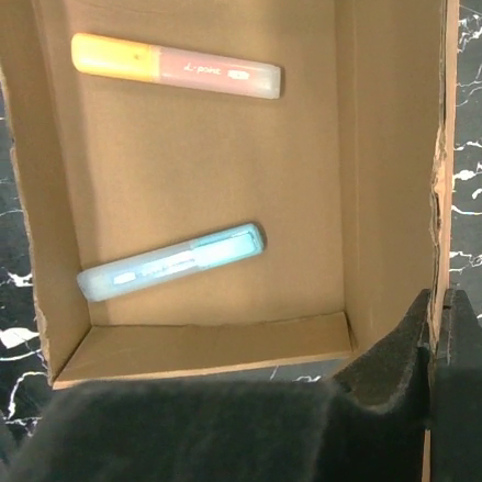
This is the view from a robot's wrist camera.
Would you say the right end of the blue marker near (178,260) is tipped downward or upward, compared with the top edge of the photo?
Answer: Up.
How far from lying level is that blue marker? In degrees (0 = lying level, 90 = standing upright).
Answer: 1°.
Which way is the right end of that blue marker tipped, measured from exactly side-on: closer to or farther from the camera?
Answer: Closer.
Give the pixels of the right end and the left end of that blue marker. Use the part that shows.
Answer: (261,235) and (81,290)
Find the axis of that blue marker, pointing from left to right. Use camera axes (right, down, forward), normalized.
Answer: [0.94, -0.31, -0.15]
